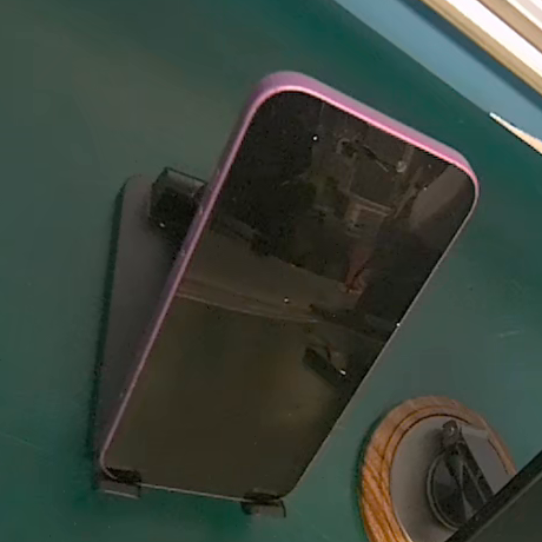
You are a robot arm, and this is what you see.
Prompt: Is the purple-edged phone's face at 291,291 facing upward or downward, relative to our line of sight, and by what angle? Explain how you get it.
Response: Normal (right, down, forward): [0.08, 0.60, -0.80]
Result: 38 degrees downward.

